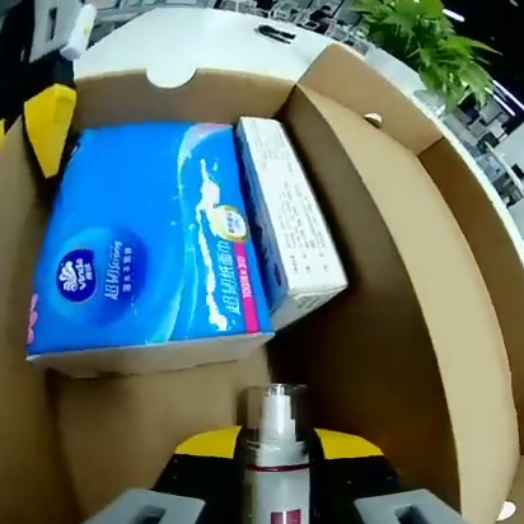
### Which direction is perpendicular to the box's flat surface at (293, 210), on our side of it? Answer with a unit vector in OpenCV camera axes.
x=0.24, y=-0.50, z=-0.83

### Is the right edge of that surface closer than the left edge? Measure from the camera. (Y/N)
N

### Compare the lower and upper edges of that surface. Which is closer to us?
the lower edge

